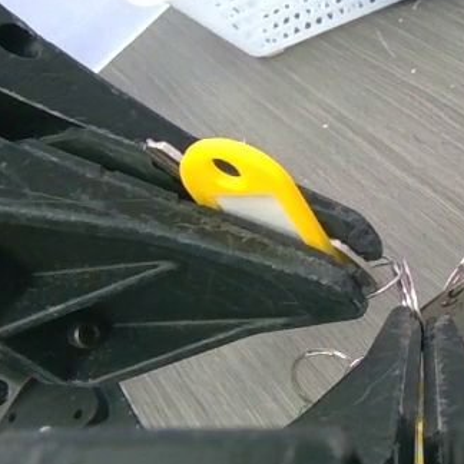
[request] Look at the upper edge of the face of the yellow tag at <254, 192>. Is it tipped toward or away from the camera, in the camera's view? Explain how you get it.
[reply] Normal (right, down, forward): [-0.37, 0.77, -0.52]
Result: toward the camera
